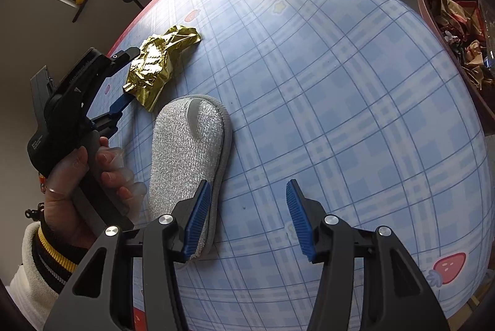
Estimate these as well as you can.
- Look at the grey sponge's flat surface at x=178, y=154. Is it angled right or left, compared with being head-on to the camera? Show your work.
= Normal (right, down, forward): [-0.39, 0.00, -0.92]
Result: Left
